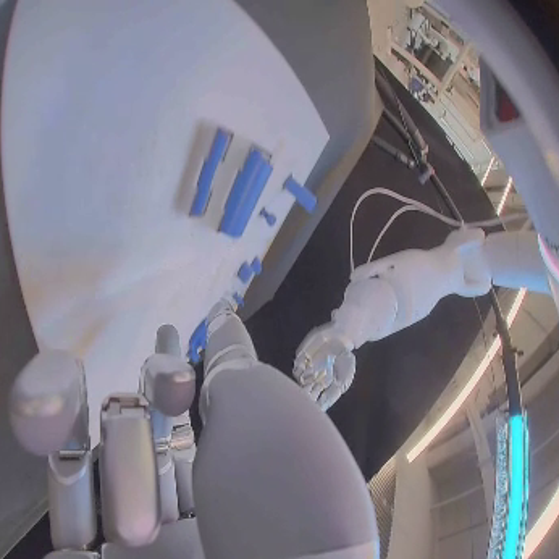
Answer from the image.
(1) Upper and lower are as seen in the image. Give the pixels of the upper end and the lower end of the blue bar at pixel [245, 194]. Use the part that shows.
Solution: [263, 152] and [228, 234]
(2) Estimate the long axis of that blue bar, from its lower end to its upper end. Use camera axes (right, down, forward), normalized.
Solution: x=0.55, y=-0.71, z=-0.43
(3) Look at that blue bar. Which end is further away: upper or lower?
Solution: lower
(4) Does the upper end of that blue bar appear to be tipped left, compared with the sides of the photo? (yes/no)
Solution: no
